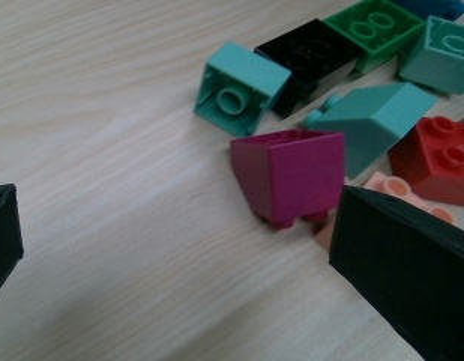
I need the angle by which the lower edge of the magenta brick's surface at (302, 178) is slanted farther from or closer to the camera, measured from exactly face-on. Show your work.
Normal (right, down, forward): (0.42, 0.20, -0.89)
Result: 14 degrees farther
